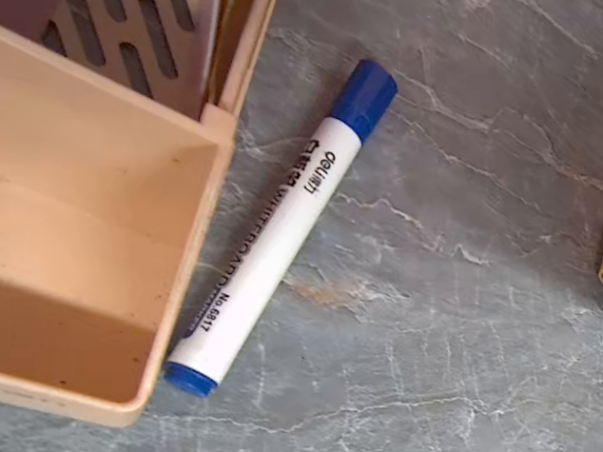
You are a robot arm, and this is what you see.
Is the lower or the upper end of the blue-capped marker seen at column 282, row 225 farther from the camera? the upper end
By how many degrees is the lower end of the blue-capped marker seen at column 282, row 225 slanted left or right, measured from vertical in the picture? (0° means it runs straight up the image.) 32 degrees left
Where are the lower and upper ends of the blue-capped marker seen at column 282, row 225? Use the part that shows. column 181, row 389 and column 381, row 66
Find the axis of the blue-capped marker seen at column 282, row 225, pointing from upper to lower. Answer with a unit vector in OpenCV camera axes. (-0.48, 0.78, -0.39)
